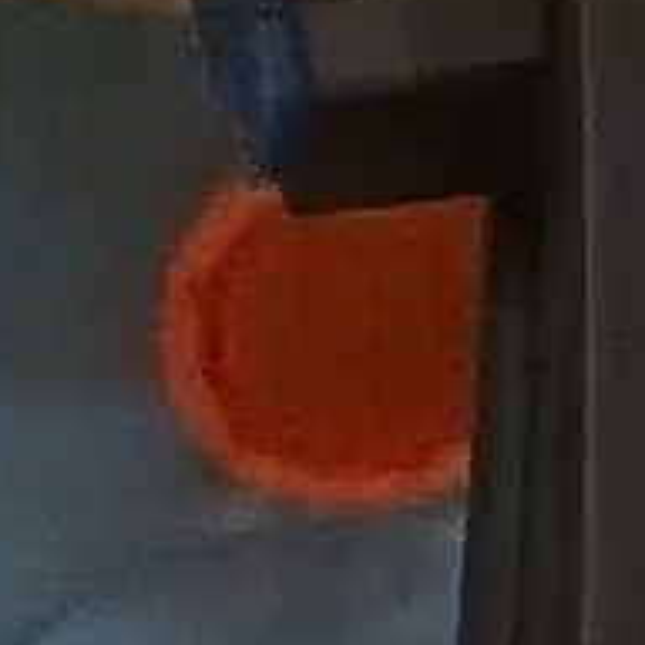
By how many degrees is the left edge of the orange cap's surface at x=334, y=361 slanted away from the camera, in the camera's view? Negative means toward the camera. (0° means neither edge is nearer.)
-5
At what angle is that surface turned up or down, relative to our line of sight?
up by 4°
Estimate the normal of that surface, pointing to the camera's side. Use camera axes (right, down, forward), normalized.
(0.08, -0.09, -0.99)
